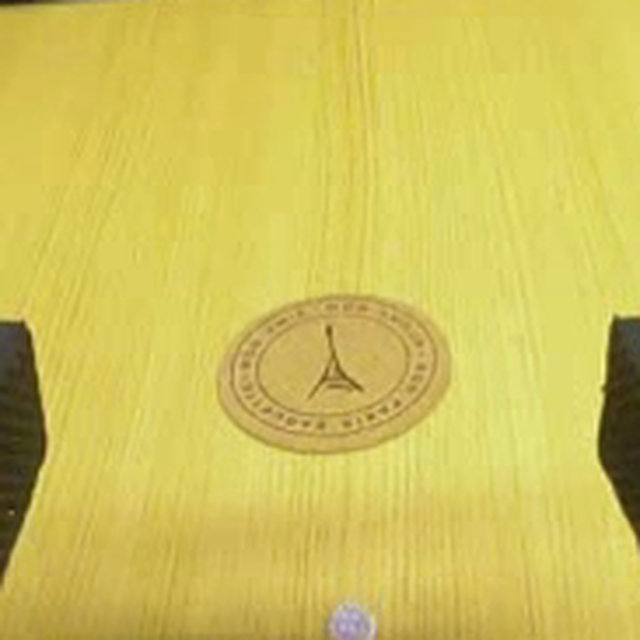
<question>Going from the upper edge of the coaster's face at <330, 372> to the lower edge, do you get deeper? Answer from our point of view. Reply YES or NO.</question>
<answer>NO</answer>
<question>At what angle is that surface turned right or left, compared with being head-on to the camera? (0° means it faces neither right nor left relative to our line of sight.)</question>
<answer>10 deg left.</answer>
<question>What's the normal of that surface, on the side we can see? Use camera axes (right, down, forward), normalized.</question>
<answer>x=-0.15, y=-0.64, z=-0.75</answer>
